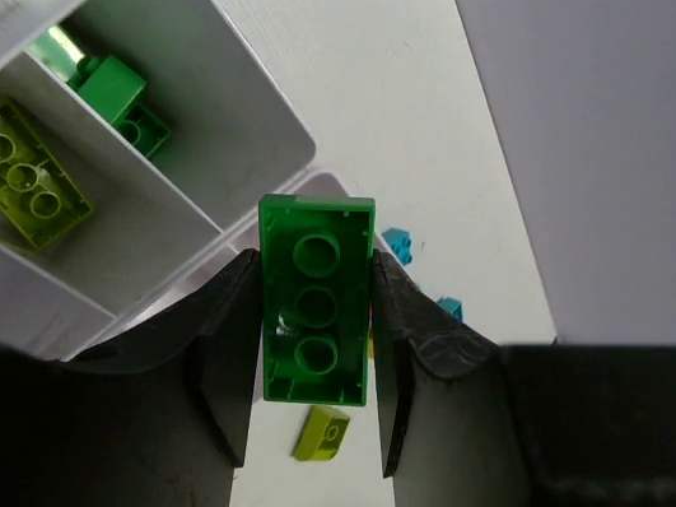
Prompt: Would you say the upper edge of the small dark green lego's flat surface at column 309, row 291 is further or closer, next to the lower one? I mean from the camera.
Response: closer

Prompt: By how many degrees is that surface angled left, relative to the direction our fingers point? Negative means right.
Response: 2

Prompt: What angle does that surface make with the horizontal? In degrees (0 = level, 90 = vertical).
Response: 47 deg

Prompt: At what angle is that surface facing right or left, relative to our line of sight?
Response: left by 6 deg

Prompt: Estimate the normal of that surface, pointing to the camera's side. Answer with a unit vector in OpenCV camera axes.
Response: x=-0.04, y=0.40, z=-0.91

